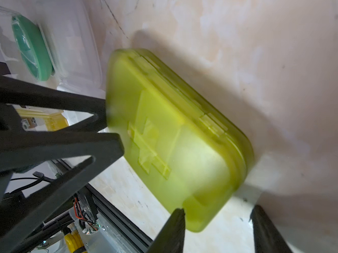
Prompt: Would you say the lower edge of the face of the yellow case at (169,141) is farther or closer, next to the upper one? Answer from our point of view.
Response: Farther

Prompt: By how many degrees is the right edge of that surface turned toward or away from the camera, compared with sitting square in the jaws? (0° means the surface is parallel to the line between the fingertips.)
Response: Toward the camera by 32°

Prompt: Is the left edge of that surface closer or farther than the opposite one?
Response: Farther

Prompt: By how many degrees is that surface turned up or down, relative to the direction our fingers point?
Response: Up by 8°

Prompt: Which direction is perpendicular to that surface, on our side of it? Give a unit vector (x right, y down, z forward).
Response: [-0.74, 0.28, -0.62]

